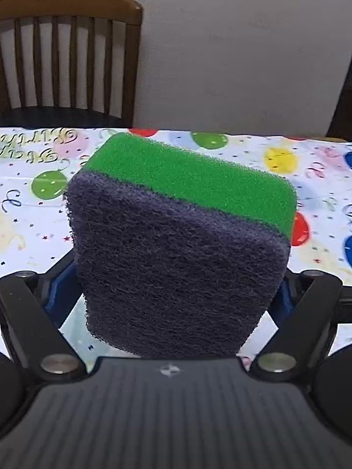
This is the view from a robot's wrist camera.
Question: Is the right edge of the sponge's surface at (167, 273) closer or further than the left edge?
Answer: Closer.

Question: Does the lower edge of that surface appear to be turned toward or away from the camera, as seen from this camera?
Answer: Away.

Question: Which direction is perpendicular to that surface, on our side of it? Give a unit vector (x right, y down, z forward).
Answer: [-0.29, 0.62, -0.73]

